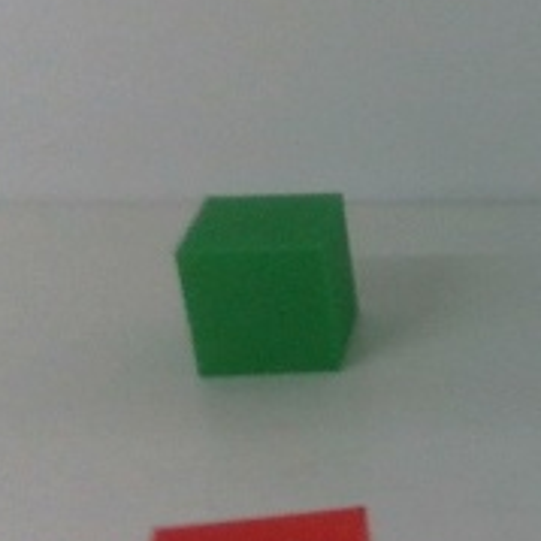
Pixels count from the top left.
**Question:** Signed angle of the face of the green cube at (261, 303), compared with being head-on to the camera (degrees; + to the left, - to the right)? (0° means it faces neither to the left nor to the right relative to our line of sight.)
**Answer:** 9

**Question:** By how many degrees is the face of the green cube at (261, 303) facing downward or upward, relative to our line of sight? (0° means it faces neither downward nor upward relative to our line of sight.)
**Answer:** Down by 30 degrees

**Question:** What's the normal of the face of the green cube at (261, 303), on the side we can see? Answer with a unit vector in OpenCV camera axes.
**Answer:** (-0.14, 0.48, -0.87)

